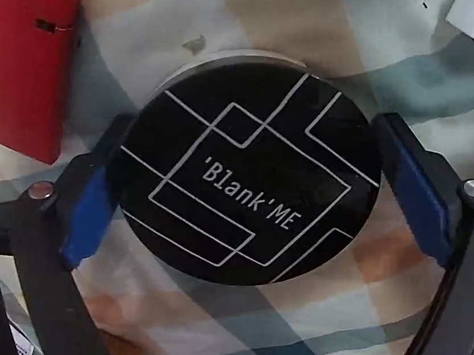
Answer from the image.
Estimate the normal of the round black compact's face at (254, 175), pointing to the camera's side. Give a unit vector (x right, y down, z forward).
(0.02, 0.50, -0.87)

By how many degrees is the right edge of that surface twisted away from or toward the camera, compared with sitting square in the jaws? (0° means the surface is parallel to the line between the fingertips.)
3 deg away from the camera

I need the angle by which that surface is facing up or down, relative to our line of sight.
30 deg down

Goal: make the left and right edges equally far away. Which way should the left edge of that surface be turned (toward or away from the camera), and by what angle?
Turn it 4 deg away from the camera

